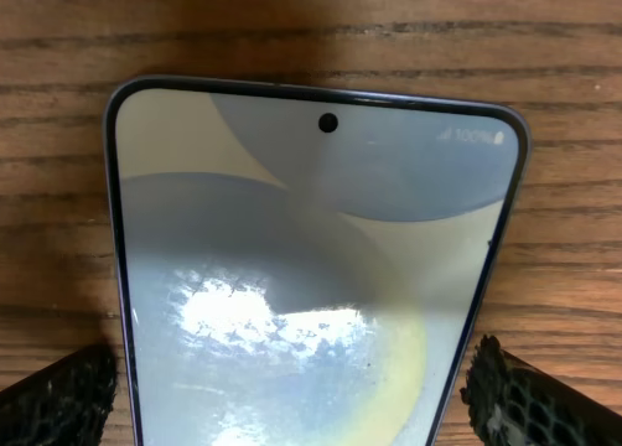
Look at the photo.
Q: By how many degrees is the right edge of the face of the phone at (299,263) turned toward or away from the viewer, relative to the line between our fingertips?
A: Away by 4°.
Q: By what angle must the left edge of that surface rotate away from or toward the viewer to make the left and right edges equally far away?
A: Turn it away from the viewer by 5°.
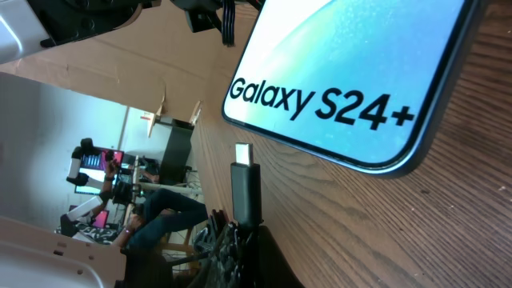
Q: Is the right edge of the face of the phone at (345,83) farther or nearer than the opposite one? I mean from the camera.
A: Nearer.
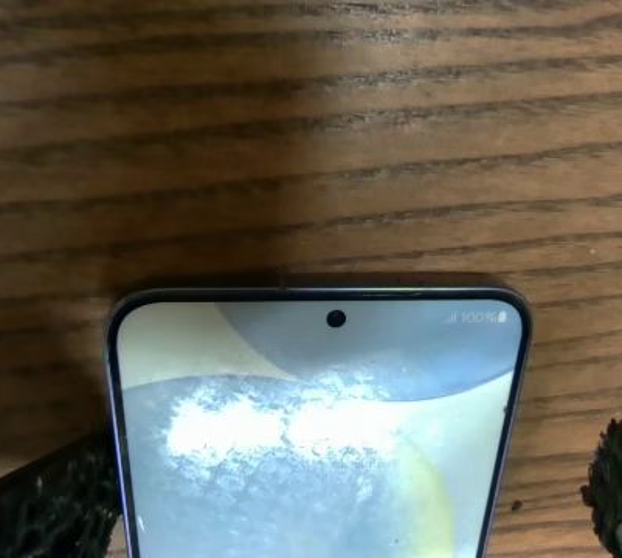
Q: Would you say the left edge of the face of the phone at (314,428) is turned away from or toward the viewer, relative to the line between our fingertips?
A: Toward.
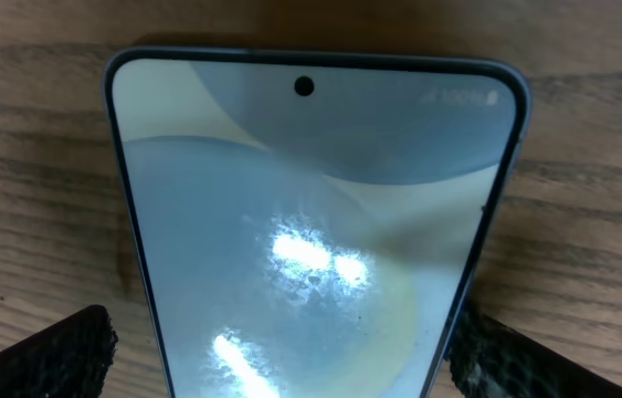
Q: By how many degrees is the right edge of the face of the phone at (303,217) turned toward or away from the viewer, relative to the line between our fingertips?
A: Toward by 6°.
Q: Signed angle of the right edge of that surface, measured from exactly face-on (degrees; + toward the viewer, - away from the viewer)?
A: 5
